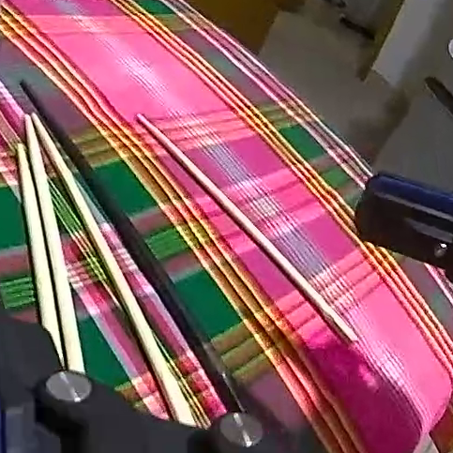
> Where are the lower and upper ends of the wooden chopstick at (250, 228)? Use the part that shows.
(354, 344) and (136, 116)
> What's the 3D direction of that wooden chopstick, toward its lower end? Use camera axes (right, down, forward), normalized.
x=0.70, y=0.69, z=-0.20
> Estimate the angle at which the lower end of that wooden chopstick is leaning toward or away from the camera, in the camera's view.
toward by 10 degrees
